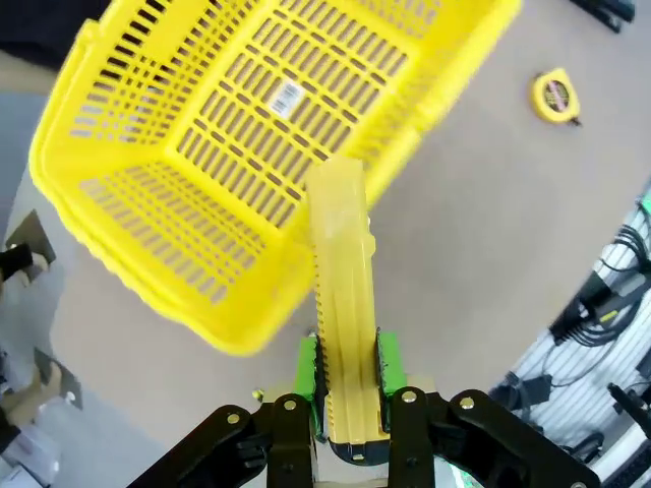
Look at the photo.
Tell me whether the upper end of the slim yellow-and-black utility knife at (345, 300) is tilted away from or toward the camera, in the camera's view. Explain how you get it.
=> Ends: upper (333, 156); lower (356, 445)
Axis, lower to upper (right, down, forward): x=-0.09, y=-0.98, z=-0.16
Result: Toward.
